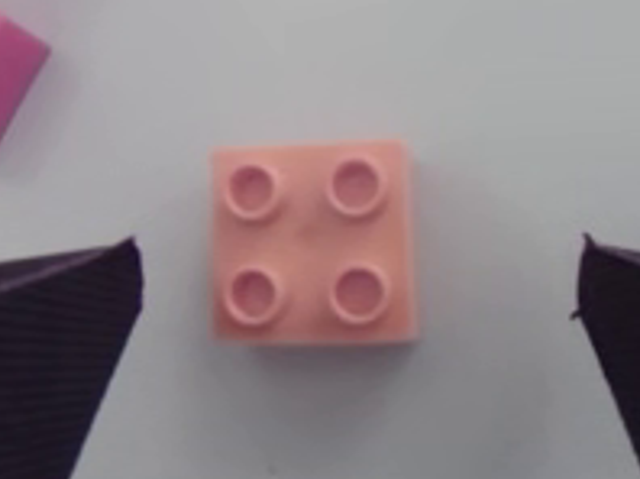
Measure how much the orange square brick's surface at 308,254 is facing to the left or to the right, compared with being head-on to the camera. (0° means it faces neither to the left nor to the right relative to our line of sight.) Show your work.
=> Normal (right, down, forward): (-0.16, -0.08, -0.98)
Result: left by 10°
